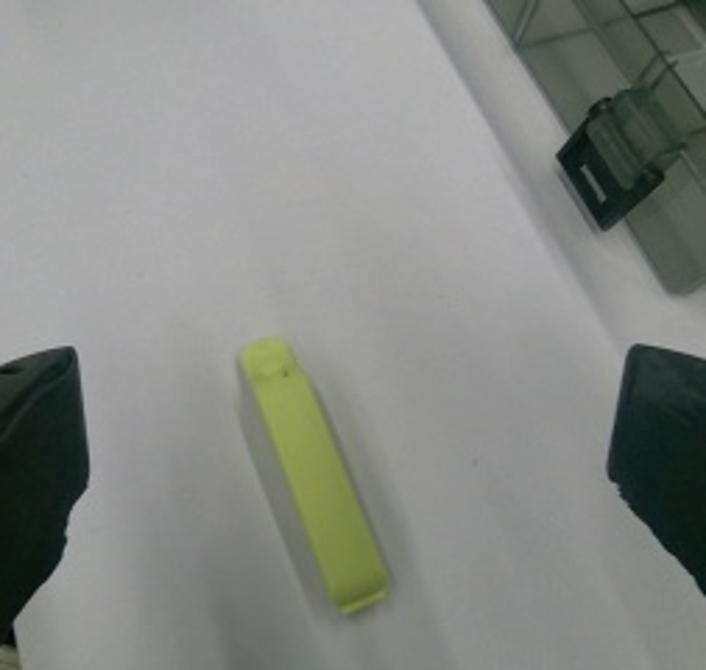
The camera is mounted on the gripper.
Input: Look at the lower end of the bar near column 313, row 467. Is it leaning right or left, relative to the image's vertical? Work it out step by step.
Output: Ends: lower column 369, row 606; upper column 262, row 340
Result: right
